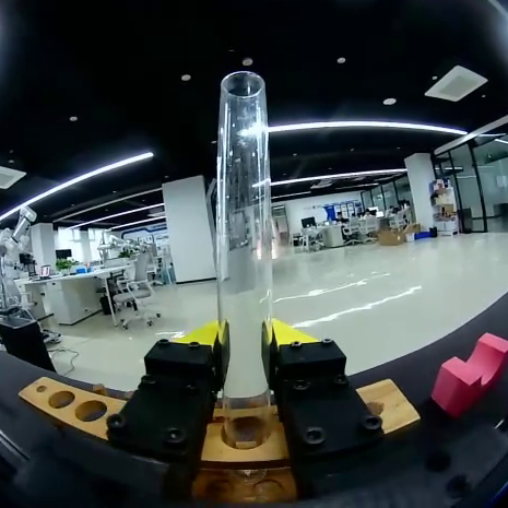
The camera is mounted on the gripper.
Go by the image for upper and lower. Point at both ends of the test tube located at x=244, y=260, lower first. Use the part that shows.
x=247, y=447 and x=244, y=71
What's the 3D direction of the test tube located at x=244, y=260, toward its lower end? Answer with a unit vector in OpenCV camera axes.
[0.01, 1.00, 0.01]
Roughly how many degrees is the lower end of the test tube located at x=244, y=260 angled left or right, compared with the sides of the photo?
0 deg.
